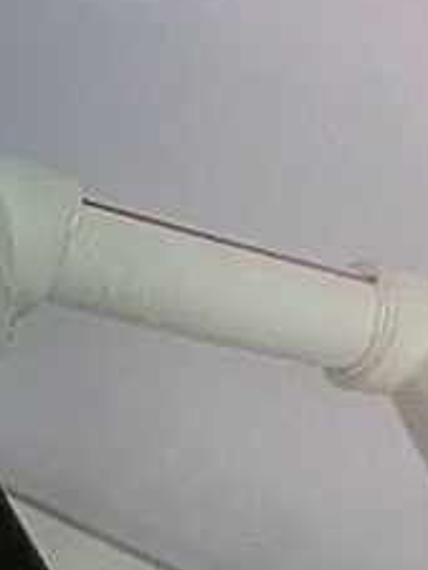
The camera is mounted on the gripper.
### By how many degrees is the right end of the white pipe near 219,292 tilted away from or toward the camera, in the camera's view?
34° away from the camera

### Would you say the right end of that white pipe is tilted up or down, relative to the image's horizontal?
down

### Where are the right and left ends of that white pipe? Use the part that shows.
375,331 and 64,250

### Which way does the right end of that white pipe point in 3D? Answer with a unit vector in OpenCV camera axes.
[0.81, 0.22, 0.54]

